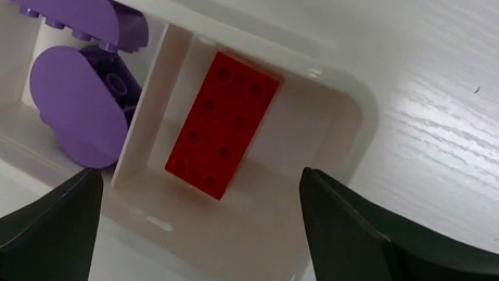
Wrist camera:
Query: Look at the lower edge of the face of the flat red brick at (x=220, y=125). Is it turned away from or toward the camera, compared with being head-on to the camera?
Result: Away.
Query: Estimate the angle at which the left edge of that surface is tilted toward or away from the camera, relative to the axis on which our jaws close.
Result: Away by 16°.
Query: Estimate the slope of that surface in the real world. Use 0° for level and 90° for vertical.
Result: 2°.
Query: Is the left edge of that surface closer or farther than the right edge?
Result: Farther.
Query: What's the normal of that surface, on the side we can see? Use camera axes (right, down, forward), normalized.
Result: [-0.18, 0.21, -0.96]
